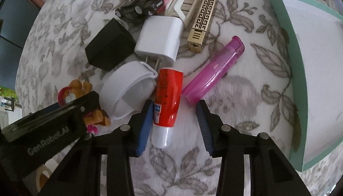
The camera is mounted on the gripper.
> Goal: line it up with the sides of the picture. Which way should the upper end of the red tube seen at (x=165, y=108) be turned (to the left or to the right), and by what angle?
Turn it 9° to the left.
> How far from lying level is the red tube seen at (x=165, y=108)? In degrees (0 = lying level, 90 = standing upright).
15°.
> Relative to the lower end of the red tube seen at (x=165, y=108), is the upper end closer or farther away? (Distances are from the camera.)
Closer.
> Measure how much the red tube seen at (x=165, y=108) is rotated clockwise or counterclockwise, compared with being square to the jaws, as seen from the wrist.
9° clockwise.
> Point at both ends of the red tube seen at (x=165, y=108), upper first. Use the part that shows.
(x=171, y=68) and (x=159, y=148)
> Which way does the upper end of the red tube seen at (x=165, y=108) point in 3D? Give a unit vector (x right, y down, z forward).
x=0.15, y=-0.96, z=-0.25
